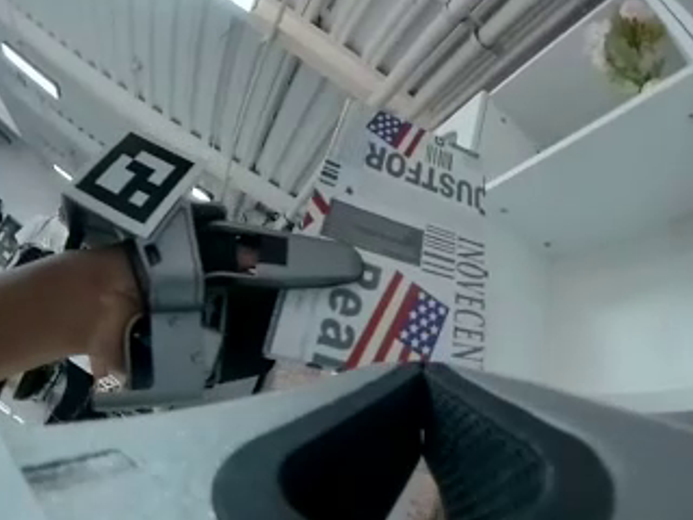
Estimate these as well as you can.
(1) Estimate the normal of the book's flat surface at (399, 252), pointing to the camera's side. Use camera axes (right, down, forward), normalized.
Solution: [0.23, -0.23, -0.95]
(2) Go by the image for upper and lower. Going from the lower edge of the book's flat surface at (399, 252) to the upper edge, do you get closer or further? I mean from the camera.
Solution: Further.
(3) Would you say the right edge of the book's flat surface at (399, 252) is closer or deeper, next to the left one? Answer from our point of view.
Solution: Deeper.
